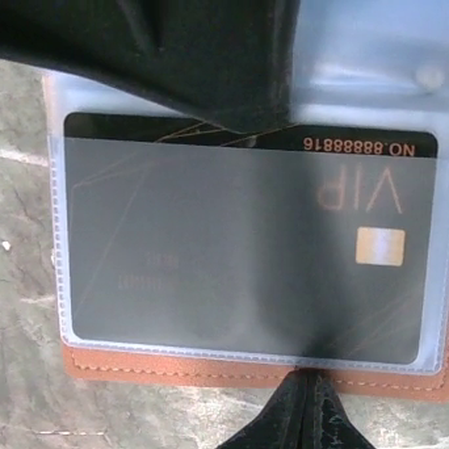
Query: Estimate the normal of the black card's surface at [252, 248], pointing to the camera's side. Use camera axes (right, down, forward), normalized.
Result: x=-0.24, y=0.18, z=-0.95
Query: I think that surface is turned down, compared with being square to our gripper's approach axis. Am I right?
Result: no
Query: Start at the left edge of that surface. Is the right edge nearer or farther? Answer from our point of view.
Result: nearer
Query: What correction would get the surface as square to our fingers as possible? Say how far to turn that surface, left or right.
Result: turn it right by 4 degrees
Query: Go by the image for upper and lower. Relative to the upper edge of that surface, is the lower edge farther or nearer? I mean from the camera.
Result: farther
